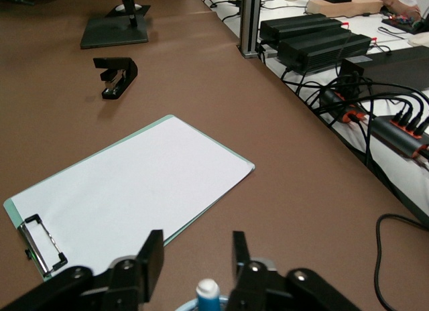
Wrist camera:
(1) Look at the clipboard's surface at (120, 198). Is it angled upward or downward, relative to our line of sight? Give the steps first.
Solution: Normal (right, down, forward): (-0.01, -0.74, -0.67)
Result: Upward.
